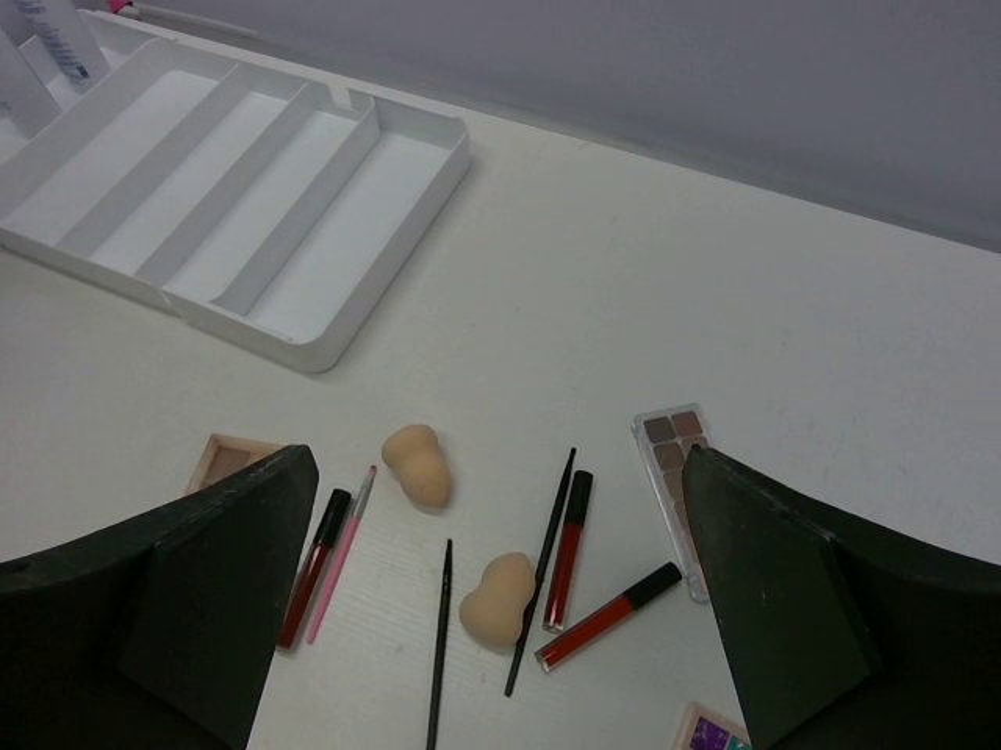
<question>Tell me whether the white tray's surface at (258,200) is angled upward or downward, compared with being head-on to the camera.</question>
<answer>up</answer>
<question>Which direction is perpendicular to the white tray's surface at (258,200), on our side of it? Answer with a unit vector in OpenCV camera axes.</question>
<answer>(0.01, -0.49, -0.87)</answer>
